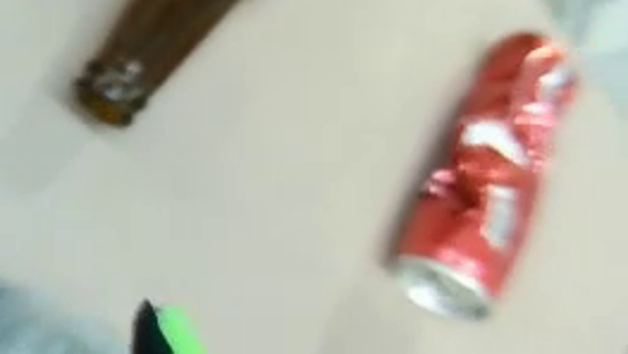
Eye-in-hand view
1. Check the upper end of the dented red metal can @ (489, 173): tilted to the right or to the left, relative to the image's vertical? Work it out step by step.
Ends: upper (540, 34); lower (427, 309)
Result: right
